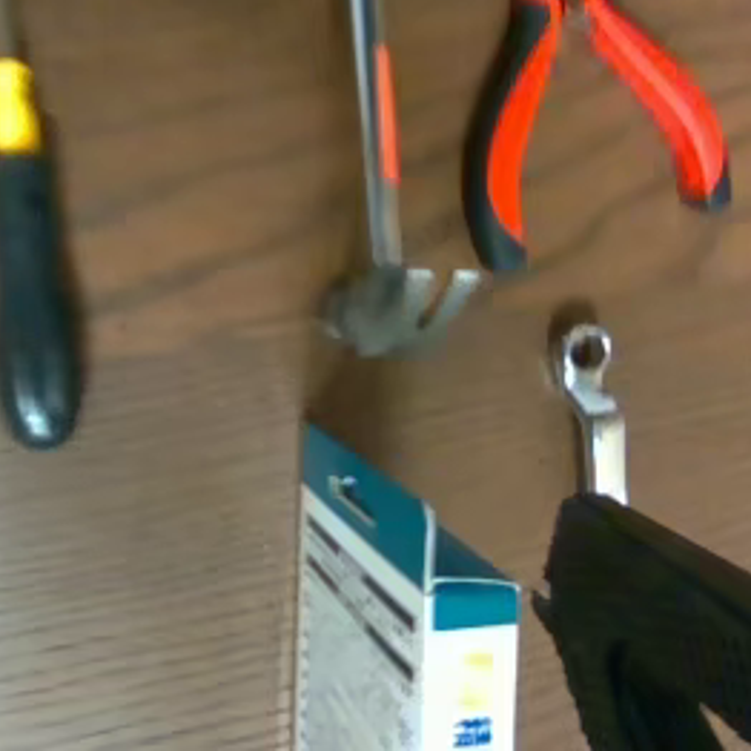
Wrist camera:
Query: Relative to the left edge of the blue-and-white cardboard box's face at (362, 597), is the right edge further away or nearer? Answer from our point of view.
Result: nearer
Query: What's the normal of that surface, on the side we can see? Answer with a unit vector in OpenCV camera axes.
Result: [-0.91, 0.04, -0.41]
